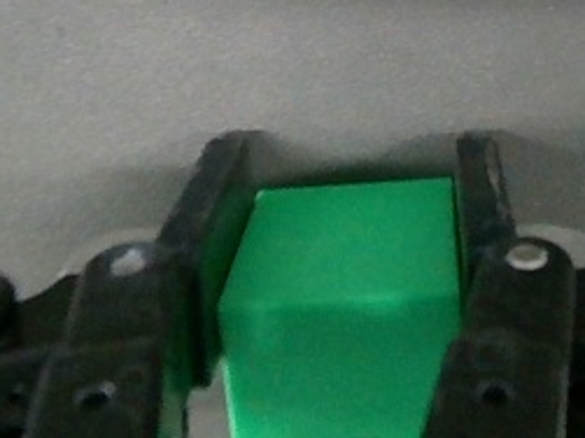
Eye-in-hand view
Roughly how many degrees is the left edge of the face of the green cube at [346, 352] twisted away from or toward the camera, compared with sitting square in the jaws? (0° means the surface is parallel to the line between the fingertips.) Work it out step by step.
Normal (right, down, forward): x=-0.12, y=0.48, z=-0.87
Line between the fingertips: x=0.99, y=0.00, z=-0.13
Result: 0 deg
